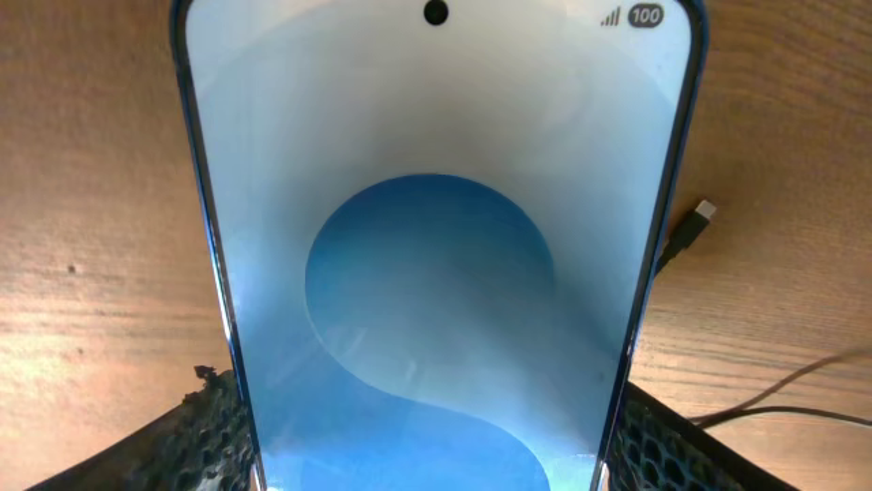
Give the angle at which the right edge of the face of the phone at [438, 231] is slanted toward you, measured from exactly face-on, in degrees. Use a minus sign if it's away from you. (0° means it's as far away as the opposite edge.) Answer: 1
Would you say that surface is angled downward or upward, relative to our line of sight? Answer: Down.
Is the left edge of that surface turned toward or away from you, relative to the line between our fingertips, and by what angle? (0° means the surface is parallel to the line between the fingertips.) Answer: Away by 1°.
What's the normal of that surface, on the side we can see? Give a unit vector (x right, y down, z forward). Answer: (-0.02, 0.37, -0.93)
